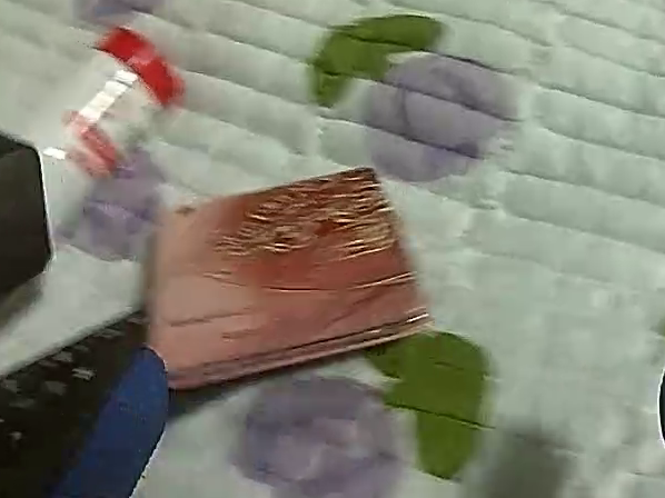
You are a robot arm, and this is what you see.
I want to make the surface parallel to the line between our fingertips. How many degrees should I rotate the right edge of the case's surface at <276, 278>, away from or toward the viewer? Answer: 0°
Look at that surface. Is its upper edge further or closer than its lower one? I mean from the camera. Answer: further
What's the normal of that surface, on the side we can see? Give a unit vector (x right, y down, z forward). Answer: x=-0.09, y=-0.60, z=-0.79
